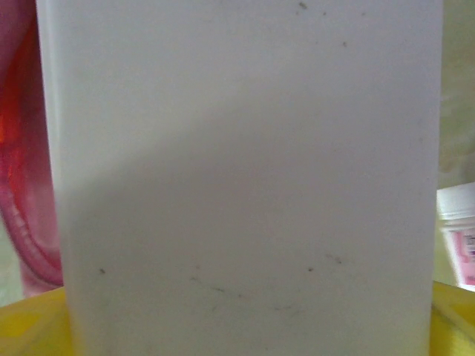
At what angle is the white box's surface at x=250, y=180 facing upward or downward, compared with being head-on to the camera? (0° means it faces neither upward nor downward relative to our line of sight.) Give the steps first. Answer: Normal (right, down, forward): [0.00, 0.08, -1.00]
Result: down by 5 deg
